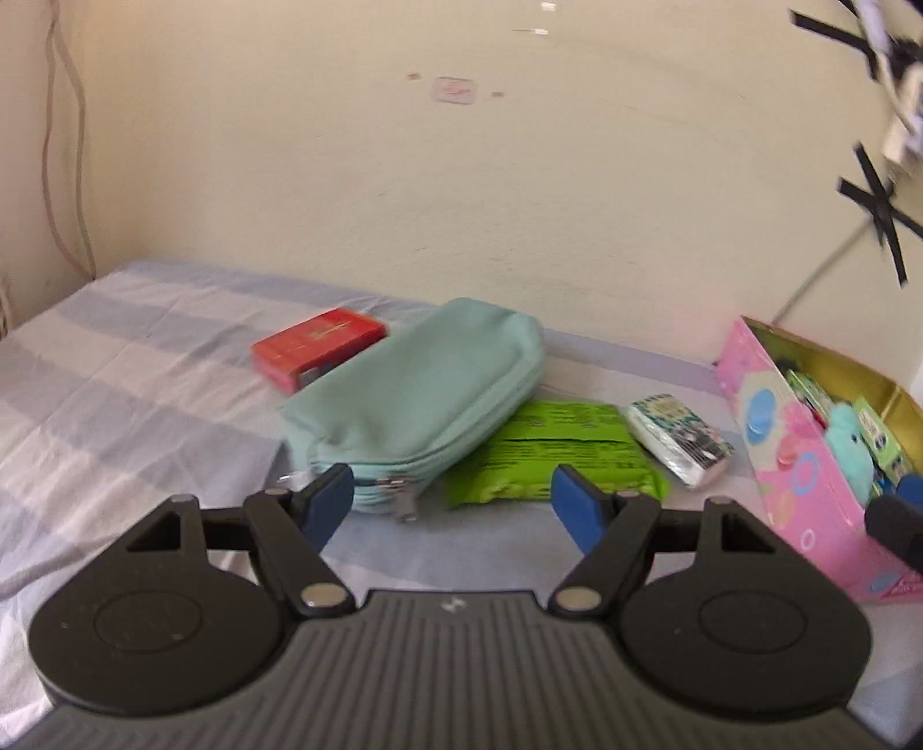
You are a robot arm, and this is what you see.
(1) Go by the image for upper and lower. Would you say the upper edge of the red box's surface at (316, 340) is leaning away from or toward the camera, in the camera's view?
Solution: away
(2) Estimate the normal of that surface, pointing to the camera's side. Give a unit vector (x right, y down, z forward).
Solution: (0.08, -0.84, -0.54)
